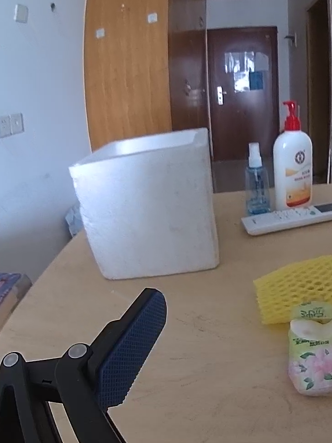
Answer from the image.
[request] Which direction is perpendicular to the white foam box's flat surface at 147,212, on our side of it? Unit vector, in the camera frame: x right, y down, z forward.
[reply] [-0.12, 0.42, -0.90]
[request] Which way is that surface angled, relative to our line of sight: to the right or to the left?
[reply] to the left
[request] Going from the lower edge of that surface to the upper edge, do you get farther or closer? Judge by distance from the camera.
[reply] closer
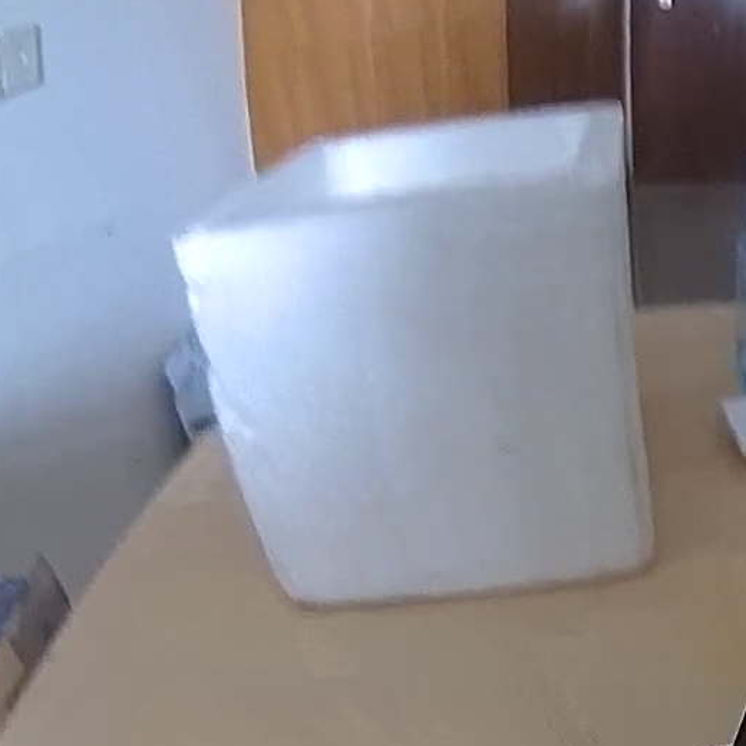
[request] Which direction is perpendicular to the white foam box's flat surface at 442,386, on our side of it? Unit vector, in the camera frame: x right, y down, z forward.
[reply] [-0.24, 0.43, -0.87]
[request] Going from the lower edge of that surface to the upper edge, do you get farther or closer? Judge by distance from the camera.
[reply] closer
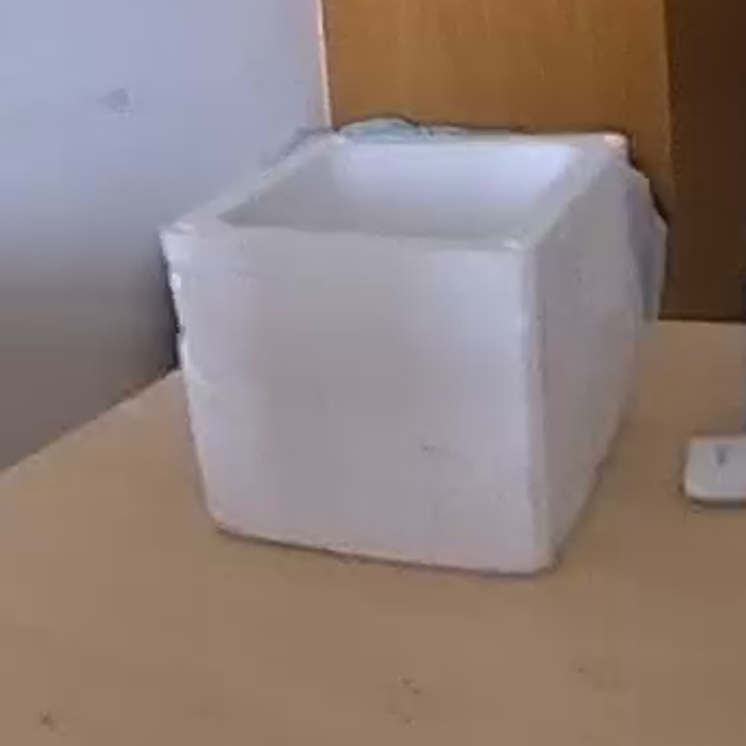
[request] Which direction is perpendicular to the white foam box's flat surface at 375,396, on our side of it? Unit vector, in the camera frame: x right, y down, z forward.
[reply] [-0.40, 0.42, -0.82]
